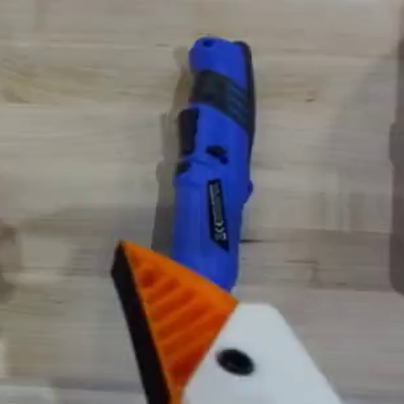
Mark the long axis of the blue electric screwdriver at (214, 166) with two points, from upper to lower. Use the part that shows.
(226, 35) and (202, 287)

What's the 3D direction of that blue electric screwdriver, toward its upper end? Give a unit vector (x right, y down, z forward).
[0.08, -0.97, 0.21]

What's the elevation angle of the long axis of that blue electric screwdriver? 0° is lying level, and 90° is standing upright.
4 degrees

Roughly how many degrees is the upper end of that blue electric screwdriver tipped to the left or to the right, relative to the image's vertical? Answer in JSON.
{"direction": "right", "degrees": 6}

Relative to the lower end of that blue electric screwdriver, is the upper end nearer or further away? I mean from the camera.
further away

